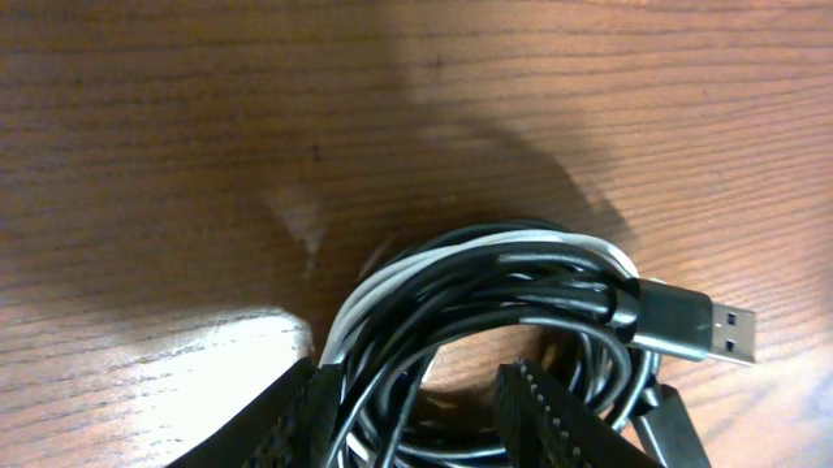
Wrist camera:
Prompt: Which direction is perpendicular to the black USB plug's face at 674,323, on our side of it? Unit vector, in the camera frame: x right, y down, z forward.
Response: [0.09, -0.18, -0.98]

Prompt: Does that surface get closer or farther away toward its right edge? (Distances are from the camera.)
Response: farther away

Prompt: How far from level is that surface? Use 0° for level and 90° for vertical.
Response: 31 deg

